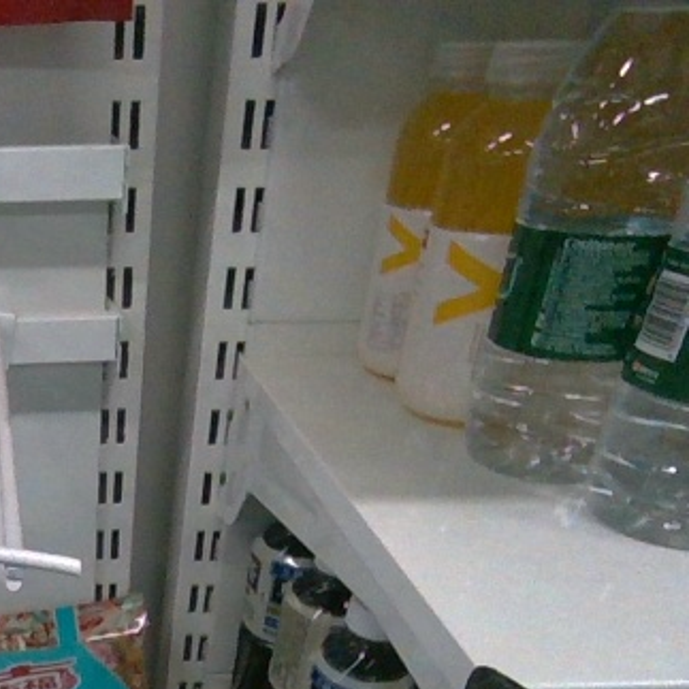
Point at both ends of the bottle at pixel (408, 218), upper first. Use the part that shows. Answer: (452, 41) and (369, 373)
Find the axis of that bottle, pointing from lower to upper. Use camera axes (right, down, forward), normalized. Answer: [0.17, -0.91, -0.37]
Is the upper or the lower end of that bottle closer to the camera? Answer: The upper end.
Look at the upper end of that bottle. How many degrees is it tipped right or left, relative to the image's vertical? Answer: Right by 14 degrees.
